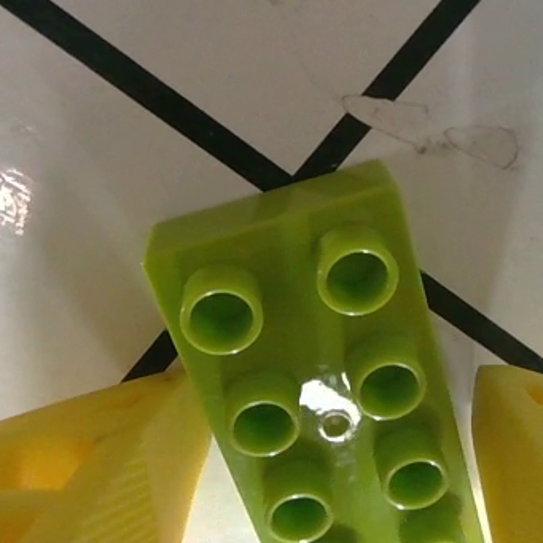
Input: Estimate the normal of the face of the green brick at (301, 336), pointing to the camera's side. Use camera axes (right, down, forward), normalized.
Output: (0.00, 0.48, -0.88)
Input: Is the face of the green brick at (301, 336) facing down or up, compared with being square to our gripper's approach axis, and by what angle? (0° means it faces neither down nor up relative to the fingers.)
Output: up by 7°
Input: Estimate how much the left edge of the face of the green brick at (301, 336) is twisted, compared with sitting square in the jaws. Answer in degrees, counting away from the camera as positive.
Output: -5
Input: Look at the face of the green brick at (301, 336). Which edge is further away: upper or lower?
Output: the lower edge
